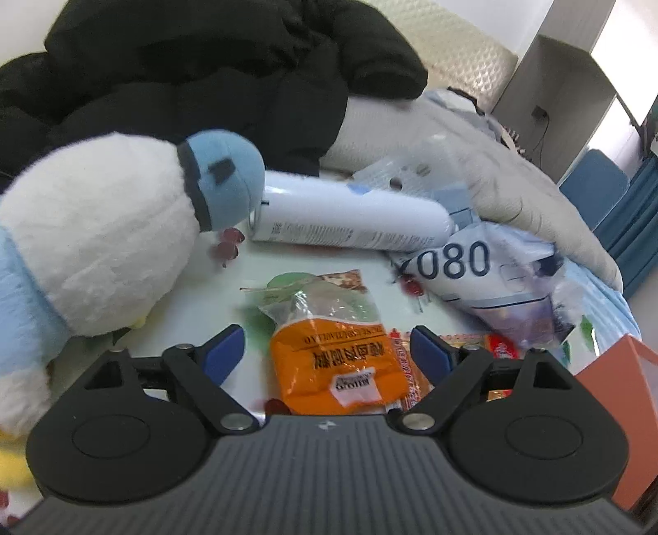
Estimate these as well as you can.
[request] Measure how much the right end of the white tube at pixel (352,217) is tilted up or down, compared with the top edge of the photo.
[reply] 8° down
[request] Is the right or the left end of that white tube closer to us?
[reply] the left end
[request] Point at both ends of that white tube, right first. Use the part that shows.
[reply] (454,233) and (250,204)
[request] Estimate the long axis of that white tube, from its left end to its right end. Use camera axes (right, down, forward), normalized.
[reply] x=0.92, y=0.06, z=0.39
